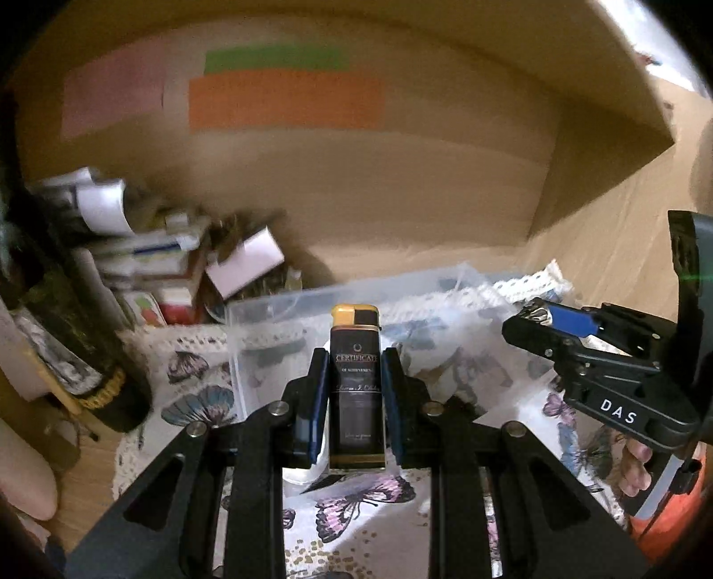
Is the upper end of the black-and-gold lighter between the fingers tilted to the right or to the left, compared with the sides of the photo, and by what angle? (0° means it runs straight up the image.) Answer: To the right by 1°
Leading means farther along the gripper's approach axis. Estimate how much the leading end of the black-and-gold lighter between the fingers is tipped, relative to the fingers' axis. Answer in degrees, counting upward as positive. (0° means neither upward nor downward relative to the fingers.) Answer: 40
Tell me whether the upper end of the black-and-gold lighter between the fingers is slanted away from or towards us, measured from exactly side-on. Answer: Away from us
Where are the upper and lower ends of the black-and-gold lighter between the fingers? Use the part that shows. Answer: x=356, y=304 and x=354, y=470
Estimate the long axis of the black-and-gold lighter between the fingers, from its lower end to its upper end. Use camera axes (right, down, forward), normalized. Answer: x=0.01, y=-0.83, z=0.56
